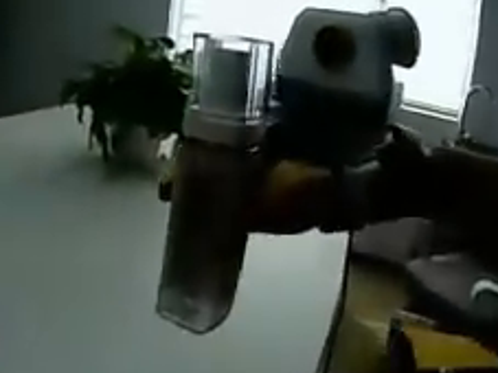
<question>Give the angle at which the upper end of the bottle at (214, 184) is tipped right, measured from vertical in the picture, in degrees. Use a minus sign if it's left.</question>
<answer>10</answer>
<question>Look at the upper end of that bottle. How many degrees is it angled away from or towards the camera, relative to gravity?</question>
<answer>6° away.</answer>
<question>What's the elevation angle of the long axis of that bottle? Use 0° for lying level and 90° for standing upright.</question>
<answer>84°.</answer>
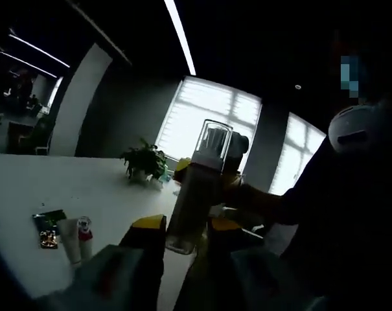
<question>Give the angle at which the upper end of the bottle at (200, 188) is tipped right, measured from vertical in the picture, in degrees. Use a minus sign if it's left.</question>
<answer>17</answer>
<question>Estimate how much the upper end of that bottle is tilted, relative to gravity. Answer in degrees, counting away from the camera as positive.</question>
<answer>8</answer>
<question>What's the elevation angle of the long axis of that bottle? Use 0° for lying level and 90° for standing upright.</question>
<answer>81°.</answer>
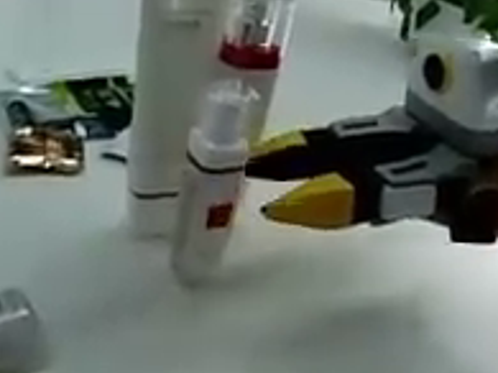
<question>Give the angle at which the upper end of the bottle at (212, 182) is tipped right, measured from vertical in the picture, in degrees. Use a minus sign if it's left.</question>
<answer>12</answer>
